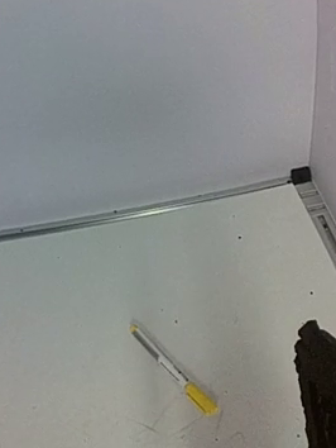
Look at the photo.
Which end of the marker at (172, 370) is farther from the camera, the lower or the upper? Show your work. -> Ends: upper (131, 325); lower (215, 414)
Axis, lower to upper (right, down, forward): x=-0.62, y=-0.50, z=0.61
Result: upper
